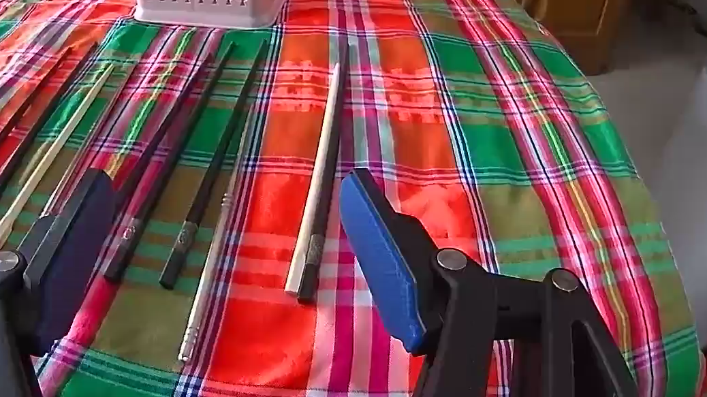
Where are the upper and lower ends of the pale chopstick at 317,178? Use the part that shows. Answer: 338,61 and 289,293
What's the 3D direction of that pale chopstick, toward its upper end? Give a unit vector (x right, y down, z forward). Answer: x=0.08, y=-0.77, z=0.64
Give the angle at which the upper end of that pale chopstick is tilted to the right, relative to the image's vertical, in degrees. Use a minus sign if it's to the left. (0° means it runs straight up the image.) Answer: 12
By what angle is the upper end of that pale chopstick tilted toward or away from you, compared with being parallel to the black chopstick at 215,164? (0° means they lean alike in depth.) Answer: toward by 1 deg
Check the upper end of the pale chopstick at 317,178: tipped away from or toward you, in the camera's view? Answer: away
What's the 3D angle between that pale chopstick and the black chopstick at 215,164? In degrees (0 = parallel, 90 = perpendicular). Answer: 2 deg
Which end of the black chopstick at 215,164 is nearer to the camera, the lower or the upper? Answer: lower
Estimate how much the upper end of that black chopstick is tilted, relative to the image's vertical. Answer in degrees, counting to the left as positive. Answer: -22
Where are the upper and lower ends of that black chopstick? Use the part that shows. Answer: 265,39 and 164,287
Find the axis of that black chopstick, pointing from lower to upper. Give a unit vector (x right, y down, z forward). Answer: x=0.04, y=-0.76, z=0.64
